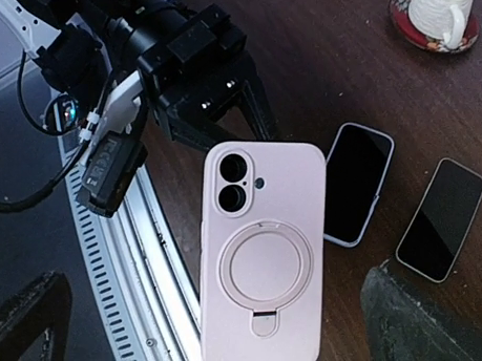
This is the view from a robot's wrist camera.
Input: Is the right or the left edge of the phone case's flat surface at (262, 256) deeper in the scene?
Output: right
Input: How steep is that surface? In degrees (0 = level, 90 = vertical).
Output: 28°
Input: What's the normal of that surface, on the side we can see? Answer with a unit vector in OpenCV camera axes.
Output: [0.16, -0.01, -0.99]
